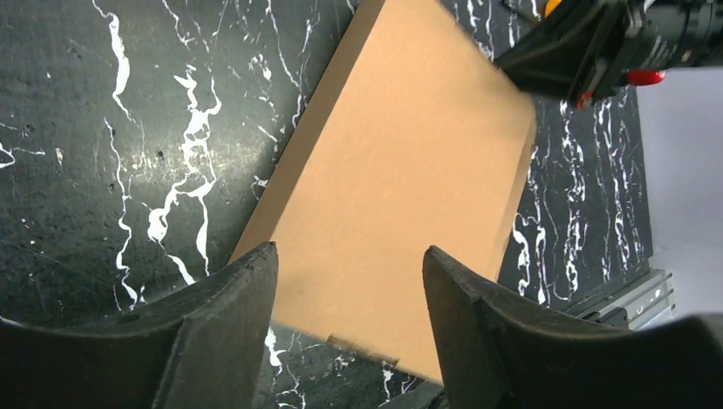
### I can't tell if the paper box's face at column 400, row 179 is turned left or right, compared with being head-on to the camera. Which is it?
Right

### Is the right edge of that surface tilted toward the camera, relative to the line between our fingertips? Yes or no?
No

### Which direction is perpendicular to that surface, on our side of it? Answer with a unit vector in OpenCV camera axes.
(0.54, -0.03, -0.84)

